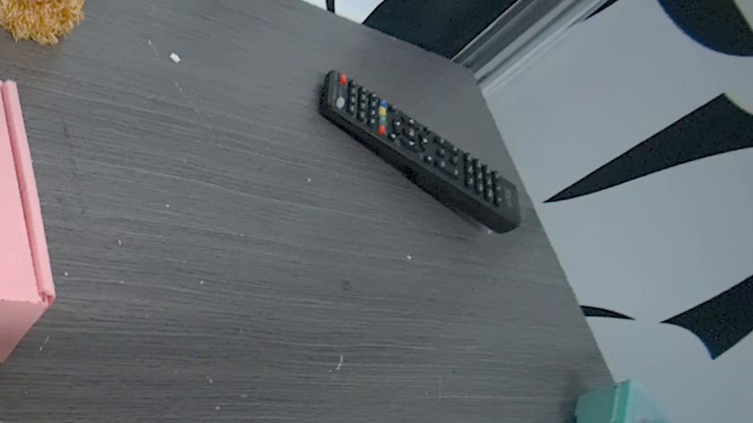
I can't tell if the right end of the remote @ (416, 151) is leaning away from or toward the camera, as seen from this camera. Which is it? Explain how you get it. Ends: right (521, 222); left (319, 85)
Axis, left to right (right, down, forward): x=0.71, y=0.55, z=0.44
Result: Away from the camera.
